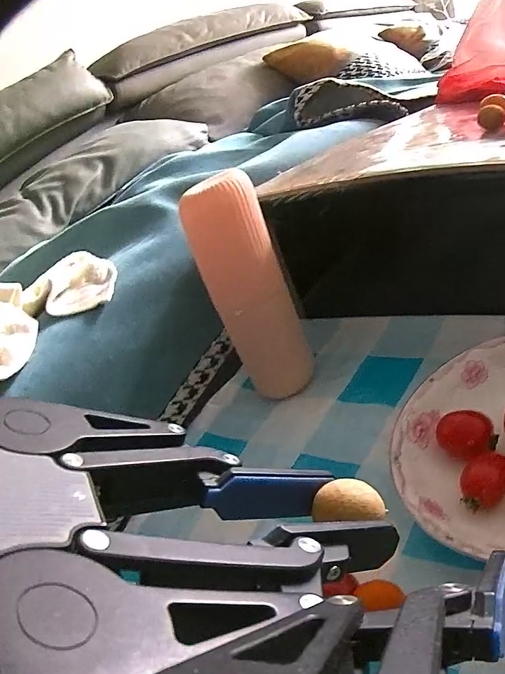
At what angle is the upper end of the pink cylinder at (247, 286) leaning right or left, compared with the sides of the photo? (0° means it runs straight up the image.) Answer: left by 23°
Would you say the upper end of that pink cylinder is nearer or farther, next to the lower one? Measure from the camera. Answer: nearer
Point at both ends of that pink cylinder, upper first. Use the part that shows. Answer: (206, 178) and (295, 393)
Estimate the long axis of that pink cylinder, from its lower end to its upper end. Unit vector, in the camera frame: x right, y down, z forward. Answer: (-0.42, -0.80, -0.43)
